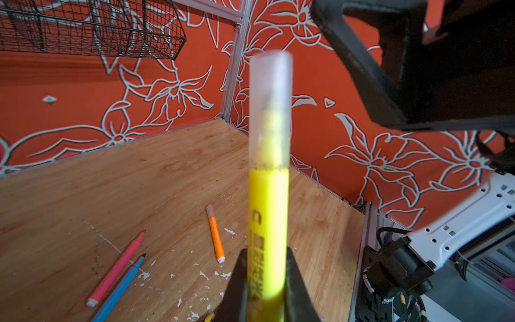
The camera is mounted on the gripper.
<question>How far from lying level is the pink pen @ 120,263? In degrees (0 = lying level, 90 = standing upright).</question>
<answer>1 deg</answer>
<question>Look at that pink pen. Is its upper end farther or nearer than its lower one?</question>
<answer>farther</answer>
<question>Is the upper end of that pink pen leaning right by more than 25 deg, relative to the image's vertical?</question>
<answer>yes</answer>
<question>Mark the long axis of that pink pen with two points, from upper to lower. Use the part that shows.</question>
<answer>145,230 and 89,306</answer>
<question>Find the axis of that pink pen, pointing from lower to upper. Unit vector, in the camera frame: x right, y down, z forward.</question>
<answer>(0.14, -0.54, 0.83)</answer>
